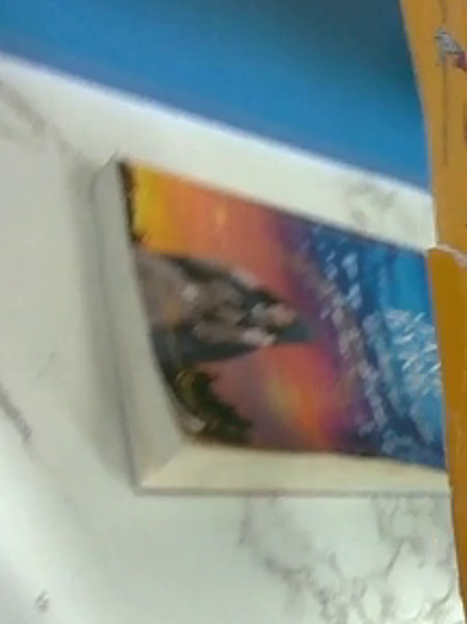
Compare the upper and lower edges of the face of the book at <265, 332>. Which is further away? the upper edge
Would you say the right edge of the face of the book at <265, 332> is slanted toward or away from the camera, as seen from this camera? away from the camera
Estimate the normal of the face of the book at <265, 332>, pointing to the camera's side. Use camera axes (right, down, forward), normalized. x=0.47, y=-0.54, z=-0.70
